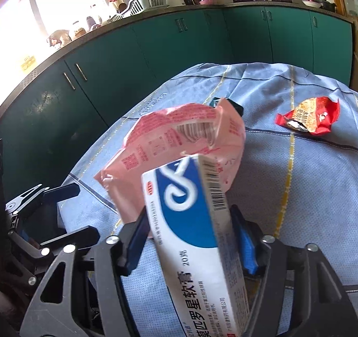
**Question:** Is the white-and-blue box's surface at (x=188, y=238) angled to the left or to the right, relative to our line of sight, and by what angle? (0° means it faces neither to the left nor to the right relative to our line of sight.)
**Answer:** left by 19 degrees

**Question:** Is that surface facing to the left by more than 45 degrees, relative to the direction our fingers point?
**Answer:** no

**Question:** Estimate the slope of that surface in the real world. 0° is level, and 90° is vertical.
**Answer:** 20 degrees

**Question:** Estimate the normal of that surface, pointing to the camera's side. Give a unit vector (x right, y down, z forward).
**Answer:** [-0.37, -0.28, -0.88]

